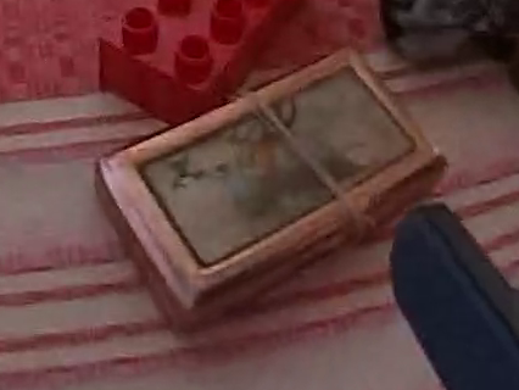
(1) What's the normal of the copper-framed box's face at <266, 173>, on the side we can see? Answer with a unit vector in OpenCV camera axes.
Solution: [0.17, -0.46, -0.87]
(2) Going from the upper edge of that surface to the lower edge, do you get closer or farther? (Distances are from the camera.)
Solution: closer
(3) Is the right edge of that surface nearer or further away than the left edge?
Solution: further away
